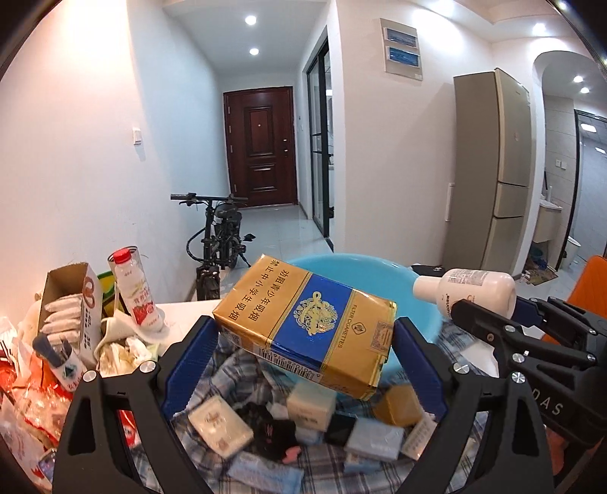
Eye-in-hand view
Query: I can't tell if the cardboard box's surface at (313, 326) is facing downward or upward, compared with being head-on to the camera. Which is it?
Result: Up
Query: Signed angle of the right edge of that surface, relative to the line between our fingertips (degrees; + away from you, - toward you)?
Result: 5
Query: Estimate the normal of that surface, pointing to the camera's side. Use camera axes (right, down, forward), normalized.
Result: x=0.10, y=-0.76, z=-0.64
